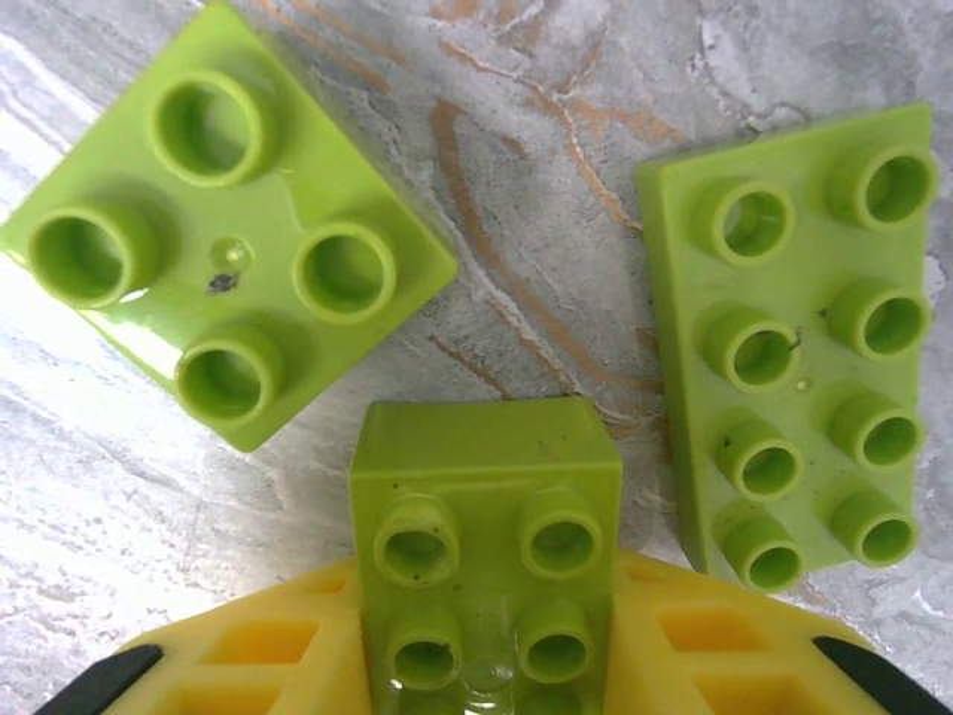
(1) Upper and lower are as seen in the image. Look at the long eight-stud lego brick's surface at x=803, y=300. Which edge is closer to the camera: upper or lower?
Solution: the upper edge
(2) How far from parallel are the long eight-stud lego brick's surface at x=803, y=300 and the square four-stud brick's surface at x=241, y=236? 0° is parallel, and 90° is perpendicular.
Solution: 3°
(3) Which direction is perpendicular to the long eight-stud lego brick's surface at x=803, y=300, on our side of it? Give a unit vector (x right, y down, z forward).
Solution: (0.03, 0.34, -0.94)
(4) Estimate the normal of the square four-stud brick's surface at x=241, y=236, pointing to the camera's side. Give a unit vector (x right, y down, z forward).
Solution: (0.07, 0.31, -0.95)
